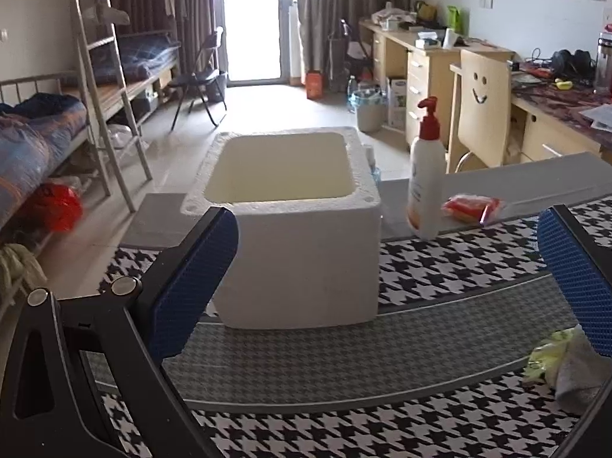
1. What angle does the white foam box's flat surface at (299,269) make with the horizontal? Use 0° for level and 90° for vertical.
89 degrees
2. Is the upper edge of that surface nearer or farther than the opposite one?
nearer
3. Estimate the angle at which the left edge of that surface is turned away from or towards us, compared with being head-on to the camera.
towards us by 1 degree
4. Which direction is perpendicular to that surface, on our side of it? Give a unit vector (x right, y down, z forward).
[0.03, 0.62, -0.78]
